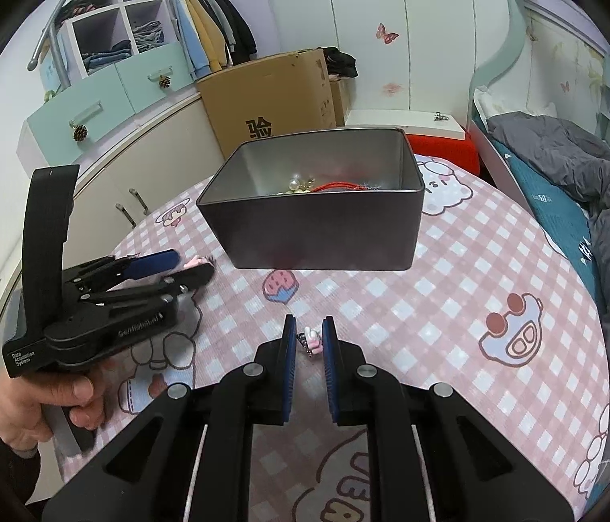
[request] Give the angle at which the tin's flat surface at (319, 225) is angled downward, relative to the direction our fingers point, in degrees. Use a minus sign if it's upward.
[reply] 37
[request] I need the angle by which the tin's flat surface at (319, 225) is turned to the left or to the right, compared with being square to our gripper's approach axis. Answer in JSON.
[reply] {"direction": "left", "degrees": 11}
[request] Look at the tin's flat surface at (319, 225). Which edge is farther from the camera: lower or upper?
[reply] the lower edge
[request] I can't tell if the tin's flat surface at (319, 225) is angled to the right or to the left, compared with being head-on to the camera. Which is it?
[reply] left
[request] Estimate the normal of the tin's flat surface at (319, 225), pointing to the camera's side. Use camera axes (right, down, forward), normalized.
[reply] (-0.16, 0.78, -0.61)
